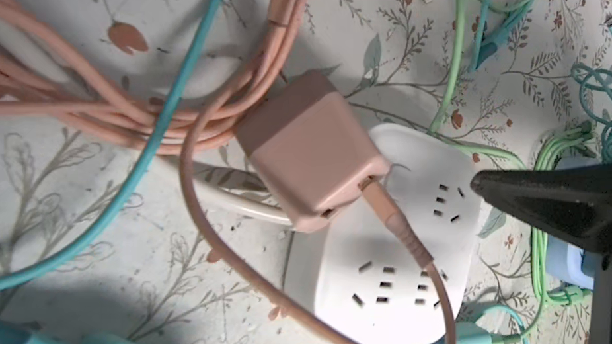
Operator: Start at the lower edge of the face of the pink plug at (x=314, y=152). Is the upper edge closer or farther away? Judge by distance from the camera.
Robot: farther away
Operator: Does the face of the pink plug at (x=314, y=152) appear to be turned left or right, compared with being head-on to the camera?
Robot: left
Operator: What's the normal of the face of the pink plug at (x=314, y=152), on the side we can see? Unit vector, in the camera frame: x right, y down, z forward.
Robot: x=-0.28, y=-0.15, z=-0.95
